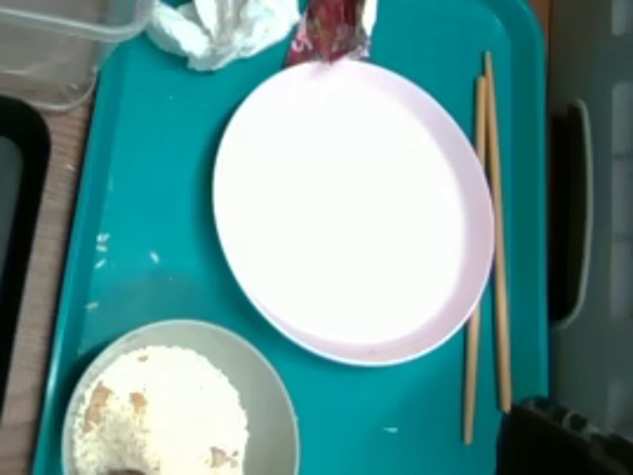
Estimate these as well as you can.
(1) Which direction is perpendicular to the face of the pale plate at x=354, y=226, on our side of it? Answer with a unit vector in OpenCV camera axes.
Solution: x=0.44, y=-0.16, z=-0.88
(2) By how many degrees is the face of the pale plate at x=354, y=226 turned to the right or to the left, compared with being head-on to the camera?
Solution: to the right by 29°
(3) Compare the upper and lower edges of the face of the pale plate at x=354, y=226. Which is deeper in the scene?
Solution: the upper edge
